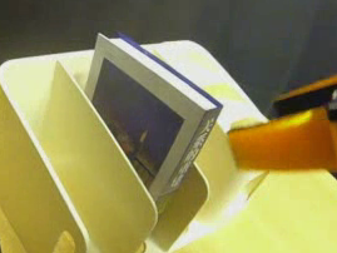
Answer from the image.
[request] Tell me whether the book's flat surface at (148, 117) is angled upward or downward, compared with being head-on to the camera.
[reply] Downward.
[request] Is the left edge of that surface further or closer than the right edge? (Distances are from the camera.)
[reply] Further.
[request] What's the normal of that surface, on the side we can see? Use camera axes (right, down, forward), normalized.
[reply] [-0.67, 0.20, -0.71]
